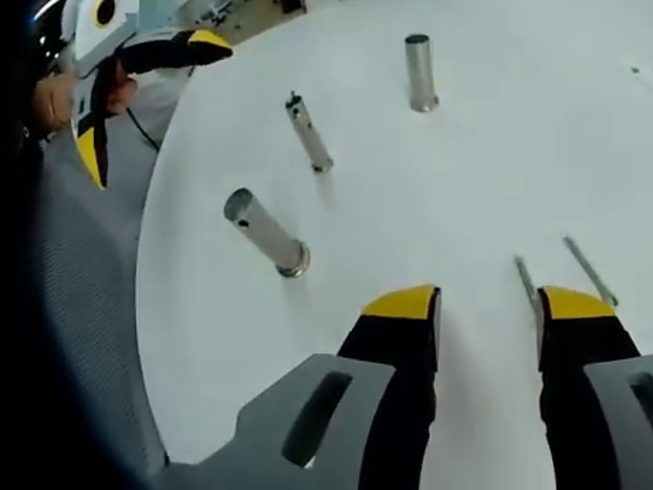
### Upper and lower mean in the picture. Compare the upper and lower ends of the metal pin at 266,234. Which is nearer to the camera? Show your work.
Ends: upper 230,195; lower 304,270
Axis, lower to upper (right, down, forward): (-0.39, -0.45, -0.80)
Result: upper

